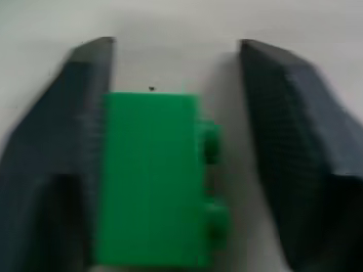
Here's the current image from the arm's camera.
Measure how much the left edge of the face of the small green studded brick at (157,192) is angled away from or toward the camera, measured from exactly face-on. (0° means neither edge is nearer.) toward by 4 deg
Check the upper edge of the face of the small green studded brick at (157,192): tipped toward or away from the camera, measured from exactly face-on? away
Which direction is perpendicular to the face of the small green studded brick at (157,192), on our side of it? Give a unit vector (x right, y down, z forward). x=0.12, y=-0.42, z=-0.90
